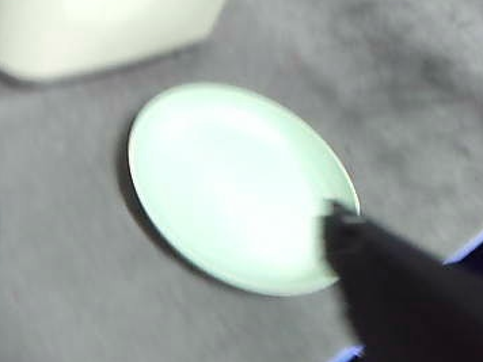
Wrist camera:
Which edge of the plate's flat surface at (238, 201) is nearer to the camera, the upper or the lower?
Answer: Lower.
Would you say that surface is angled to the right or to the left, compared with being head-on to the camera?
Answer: Right.
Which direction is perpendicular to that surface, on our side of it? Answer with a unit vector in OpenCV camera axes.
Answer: (0.43, -0.58, -0.70)
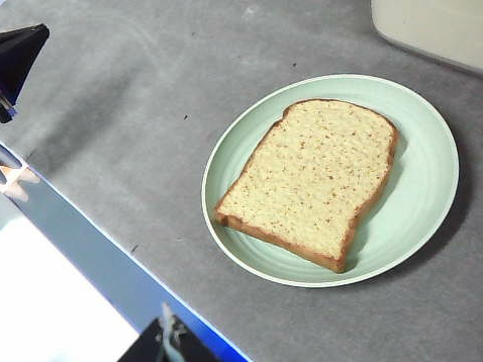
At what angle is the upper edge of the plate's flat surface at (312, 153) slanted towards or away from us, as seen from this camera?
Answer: 35 degrees away.
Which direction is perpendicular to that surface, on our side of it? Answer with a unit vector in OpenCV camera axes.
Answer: (-0.22, -0.52, -0.82)
